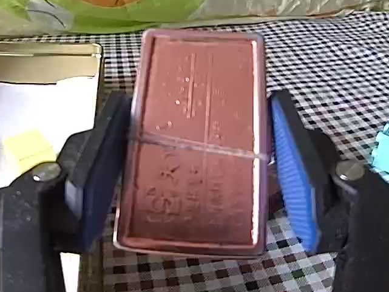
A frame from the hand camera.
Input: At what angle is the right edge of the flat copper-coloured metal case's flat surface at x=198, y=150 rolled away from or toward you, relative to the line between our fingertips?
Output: 0°.
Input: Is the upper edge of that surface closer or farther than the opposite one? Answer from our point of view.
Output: Farther.
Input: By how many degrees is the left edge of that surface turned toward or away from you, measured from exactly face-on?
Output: 1° toward.
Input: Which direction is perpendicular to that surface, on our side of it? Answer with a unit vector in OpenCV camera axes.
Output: (0.01, -0.23, -0.97)
